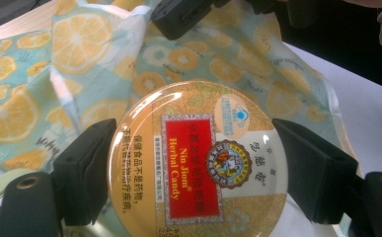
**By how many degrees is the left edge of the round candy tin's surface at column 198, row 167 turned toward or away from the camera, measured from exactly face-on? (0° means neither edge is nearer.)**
toward by 11 degrees

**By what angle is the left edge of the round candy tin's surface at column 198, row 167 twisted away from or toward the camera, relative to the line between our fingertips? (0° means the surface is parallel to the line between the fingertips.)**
toward by 4 degrees

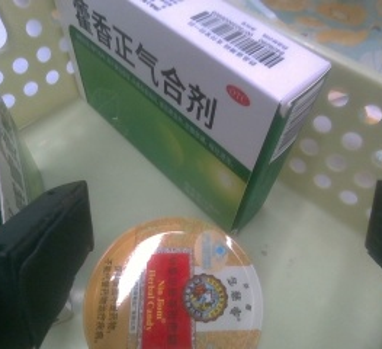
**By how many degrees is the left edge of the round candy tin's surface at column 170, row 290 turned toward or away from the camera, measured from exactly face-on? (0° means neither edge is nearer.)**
0 degrees

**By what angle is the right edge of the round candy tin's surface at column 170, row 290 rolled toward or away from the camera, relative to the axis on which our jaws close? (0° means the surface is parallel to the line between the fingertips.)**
away by 5 degrees

